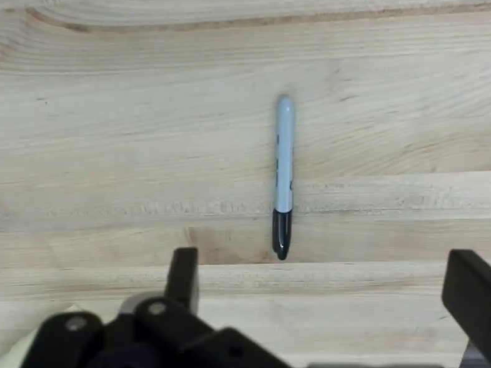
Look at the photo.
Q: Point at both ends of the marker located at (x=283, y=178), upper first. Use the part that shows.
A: (x=286, y=95) and (x=281, y=259)
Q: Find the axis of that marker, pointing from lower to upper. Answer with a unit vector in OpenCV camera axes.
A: (-0.02, -0.85, -0.53)
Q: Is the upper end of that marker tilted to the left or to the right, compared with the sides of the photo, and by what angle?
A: To the right by 2 degrees
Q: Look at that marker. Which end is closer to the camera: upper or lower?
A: The upper end
